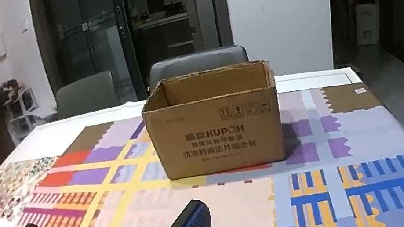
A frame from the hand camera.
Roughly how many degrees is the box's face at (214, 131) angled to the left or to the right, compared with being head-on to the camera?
5 degrees left.

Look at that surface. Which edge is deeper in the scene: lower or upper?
Lower.

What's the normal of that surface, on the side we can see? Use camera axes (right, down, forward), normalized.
x=-0.11, y=0.49, z=-0.86

